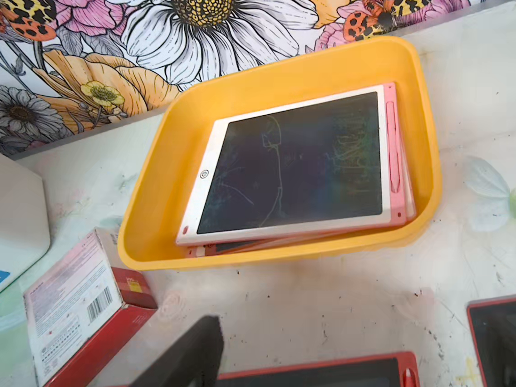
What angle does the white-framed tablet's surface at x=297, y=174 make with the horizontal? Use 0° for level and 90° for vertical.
2°

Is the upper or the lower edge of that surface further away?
The upper edge

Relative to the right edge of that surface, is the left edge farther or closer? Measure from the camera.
Farther

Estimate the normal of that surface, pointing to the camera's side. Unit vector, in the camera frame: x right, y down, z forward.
[-0.50, -0.46, -0.74]

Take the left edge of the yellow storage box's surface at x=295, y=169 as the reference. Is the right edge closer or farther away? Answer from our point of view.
Closer

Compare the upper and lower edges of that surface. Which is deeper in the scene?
The upper edge

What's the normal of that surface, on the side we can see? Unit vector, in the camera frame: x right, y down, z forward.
[-0.50, -0.45, -0.74]

